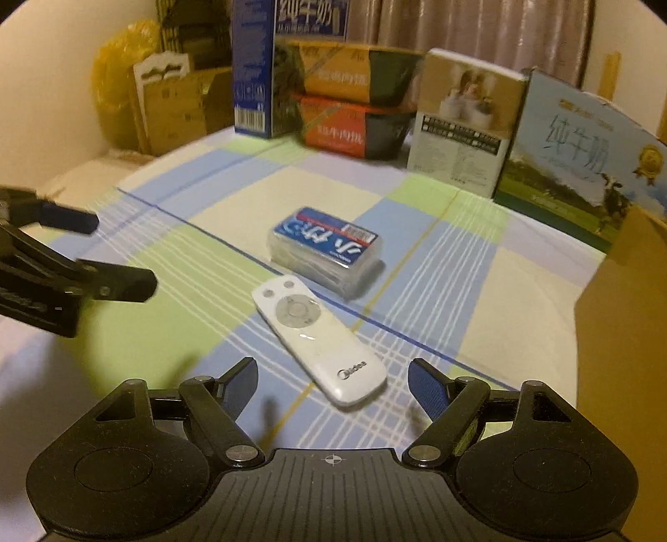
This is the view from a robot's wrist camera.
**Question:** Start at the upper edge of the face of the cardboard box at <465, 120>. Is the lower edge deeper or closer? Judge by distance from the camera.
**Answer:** deeper

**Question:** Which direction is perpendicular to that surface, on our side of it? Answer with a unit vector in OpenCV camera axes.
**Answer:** (-0.45, 0.58, -0.68)

